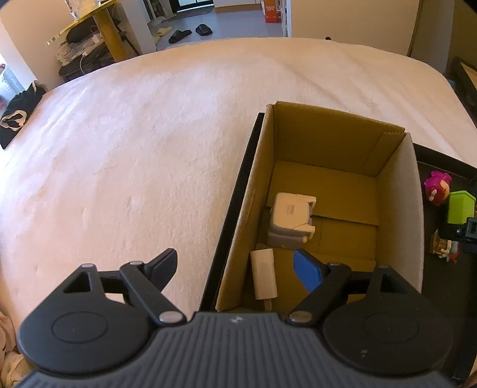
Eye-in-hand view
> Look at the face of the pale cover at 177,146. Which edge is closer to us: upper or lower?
lower
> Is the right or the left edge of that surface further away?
left
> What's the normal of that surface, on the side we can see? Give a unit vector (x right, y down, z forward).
(-0.14, -0.49, -0.86)
